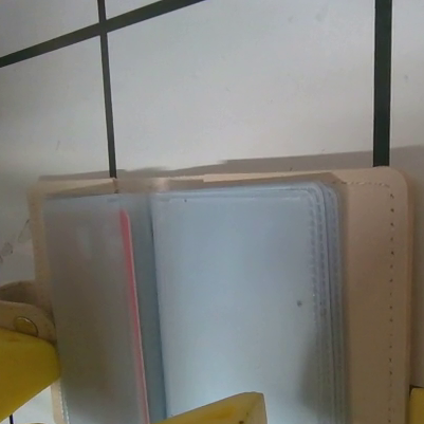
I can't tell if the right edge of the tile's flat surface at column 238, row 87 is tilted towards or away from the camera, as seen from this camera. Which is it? towards the camera
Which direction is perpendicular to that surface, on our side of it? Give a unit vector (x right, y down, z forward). [-0.72, 0.04, -0.70]
